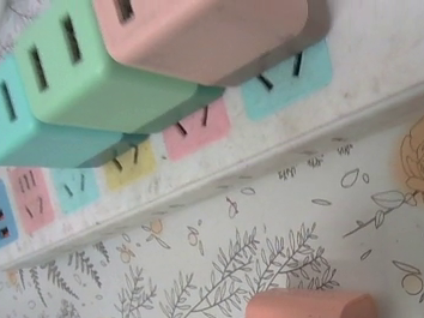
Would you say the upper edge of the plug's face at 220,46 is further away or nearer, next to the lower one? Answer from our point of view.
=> Nearer
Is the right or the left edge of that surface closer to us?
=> Left
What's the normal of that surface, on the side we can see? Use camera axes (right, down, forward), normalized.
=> [0.22, 0.96, -0.19]
